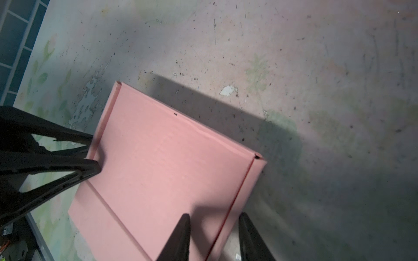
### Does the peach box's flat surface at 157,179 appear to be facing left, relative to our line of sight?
yep

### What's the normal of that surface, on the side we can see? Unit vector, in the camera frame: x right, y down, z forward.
(-0.42, -0.17, -0.89)

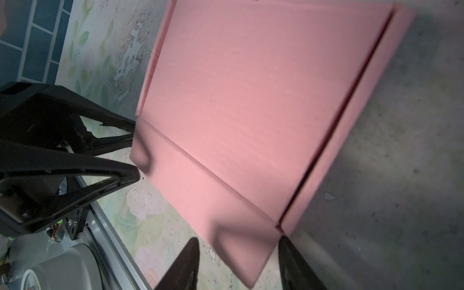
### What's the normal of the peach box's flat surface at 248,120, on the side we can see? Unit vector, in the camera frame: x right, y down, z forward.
(-0.52, -0.07, -0.85)

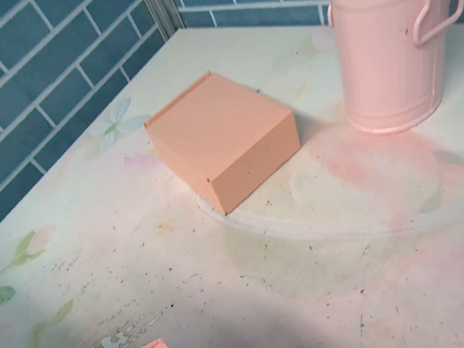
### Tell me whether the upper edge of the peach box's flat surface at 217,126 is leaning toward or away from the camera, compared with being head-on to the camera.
away

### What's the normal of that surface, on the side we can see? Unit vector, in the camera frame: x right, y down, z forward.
(-0.39, -0.72, -0.58)

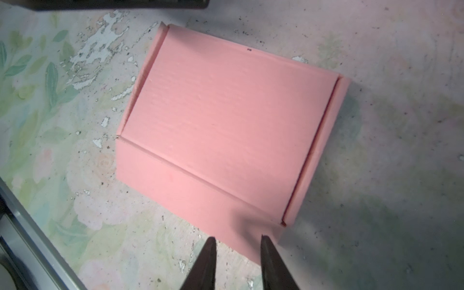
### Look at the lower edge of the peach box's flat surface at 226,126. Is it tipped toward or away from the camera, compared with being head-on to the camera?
toward

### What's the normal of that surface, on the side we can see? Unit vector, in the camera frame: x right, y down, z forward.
(-0.21, -0.17, -0.96)

